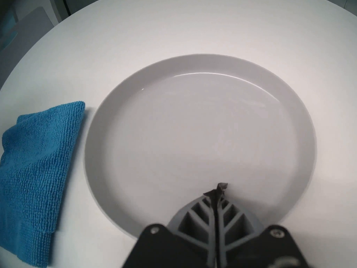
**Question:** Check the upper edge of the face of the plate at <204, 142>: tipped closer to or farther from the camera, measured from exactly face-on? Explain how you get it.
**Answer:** Normal (right, down, forward): x=-0.16, y=-0.55, z=-0.82
Result: farther

